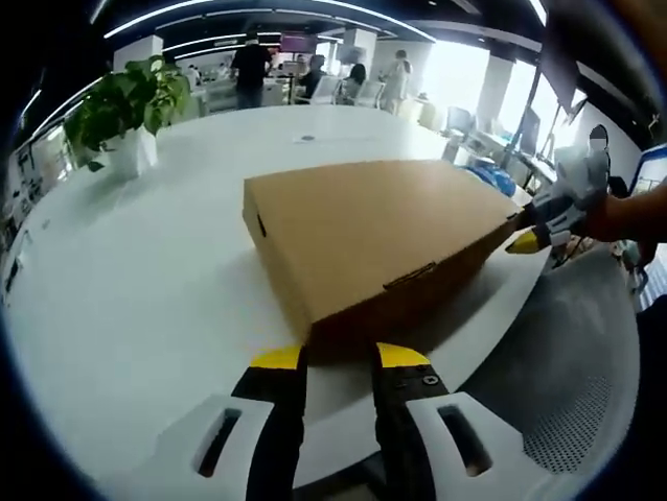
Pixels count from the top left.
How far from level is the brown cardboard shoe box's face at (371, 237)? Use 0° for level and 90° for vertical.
1 deg.

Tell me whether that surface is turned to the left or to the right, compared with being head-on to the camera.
Right.

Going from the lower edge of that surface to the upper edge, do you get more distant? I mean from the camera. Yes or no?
Yes.

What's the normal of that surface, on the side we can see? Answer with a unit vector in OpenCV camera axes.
[0.09, -0.69, -0.72]

